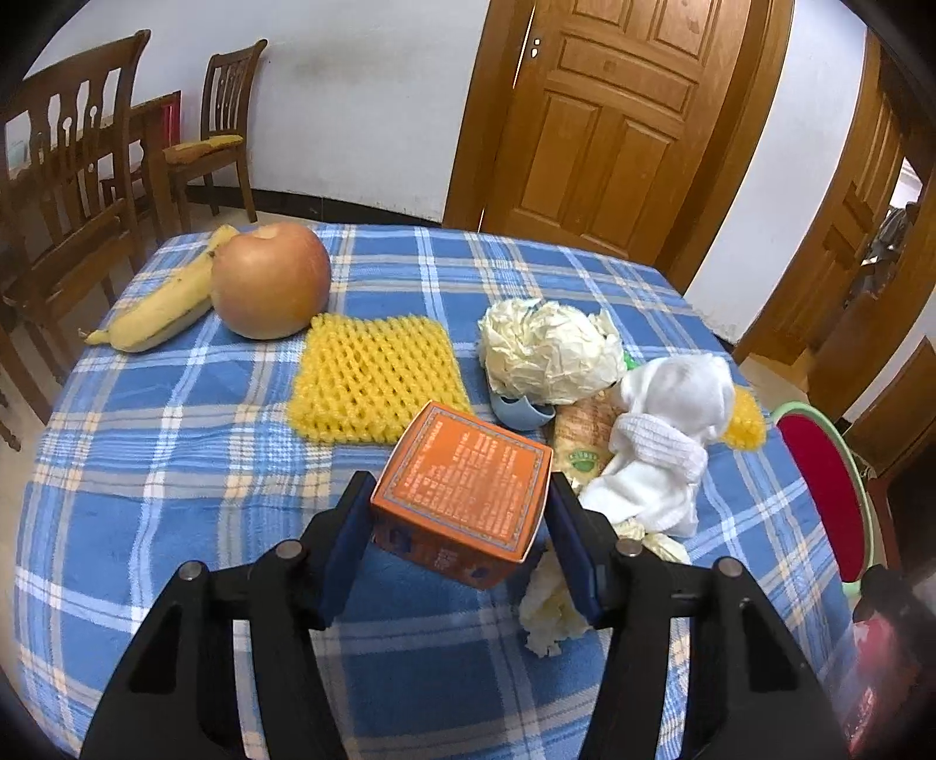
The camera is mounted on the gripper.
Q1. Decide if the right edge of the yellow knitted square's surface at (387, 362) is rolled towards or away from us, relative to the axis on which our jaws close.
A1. away

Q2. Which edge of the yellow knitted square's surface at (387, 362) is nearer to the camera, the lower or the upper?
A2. lower

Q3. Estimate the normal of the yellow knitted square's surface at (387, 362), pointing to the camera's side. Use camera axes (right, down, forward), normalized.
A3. (0.23, -0.67, -0.71)

